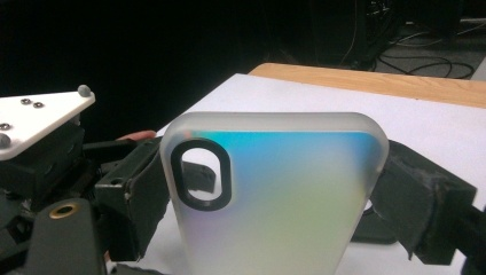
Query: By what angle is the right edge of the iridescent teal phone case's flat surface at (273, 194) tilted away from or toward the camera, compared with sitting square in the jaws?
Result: 0 degrees
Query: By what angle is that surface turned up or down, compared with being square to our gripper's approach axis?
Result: Down by 12 degrees
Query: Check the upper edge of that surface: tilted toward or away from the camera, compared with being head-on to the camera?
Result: Toward
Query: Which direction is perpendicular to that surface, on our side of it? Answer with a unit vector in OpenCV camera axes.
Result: [0.00, 0.50, -0.87]
